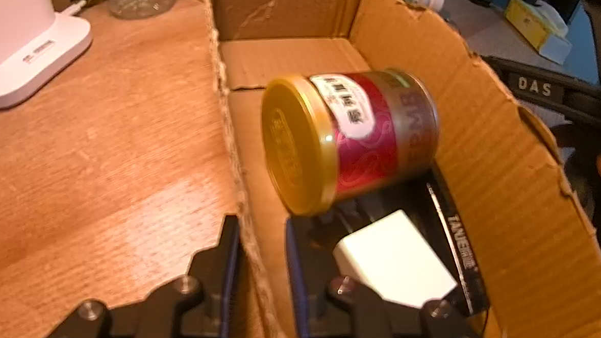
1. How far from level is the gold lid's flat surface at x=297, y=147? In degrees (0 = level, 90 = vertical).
89 deg
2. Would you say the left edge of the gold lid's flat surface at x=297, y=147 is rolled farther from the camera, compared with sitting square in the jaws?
yes
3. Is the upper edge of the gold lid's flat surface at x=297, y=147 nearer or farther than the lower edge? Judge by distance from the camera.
nearer
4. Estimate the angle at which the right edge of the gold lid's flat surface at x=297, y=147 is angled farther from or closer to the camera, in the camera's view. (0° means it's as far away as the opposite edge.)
63 deg closer
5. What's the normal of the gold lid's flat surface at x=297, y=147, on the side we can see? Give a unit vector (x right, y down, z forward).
(-0.87, 0.24, -0.44)
